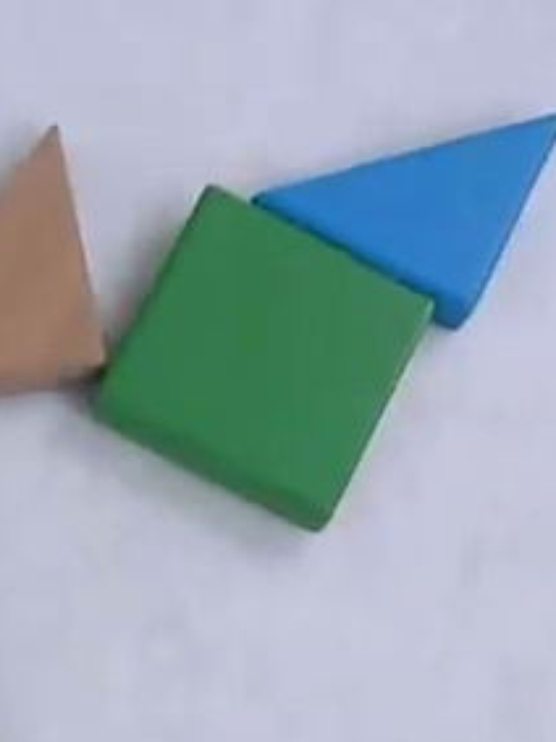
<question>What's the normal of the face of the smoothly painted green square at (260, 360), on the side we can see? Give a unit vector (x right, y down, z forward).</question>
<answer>[0.16, -0.36, -0.92]</answer>
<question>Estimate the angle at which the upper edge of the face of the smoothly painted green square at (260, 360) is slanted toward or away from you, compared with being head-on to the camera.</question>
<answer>22 degrees away</answer>
